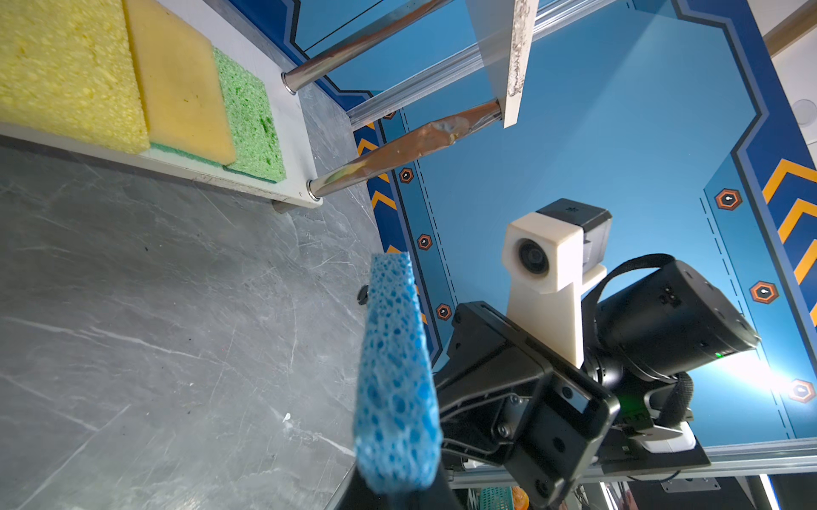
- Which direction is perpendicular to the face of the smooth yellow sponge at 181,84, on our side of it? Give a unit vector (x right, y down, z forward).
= x=0.92, y=-0.27, z=-0.29
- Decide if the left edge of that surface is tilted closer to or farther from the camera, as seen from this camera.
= Closer
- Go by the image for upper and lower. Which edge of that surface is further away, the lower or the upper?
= Upper
